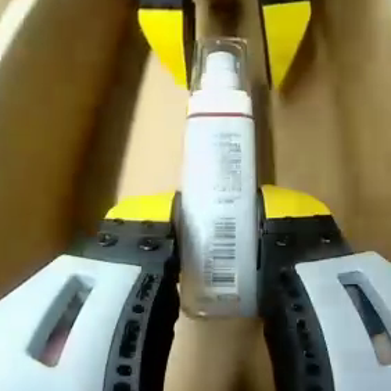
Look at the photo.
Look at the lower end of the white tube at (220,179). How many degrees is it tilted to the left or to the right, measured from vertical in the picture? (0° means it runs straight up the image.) Left by 2 deg.
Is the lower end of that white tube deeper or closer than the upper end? Closer.
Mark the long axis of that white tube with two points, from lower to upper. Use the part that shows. (216,318) and (224,36)
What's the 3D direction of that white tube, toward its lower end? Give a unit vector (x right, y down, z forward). (-0.06, 0.98, -0.19)
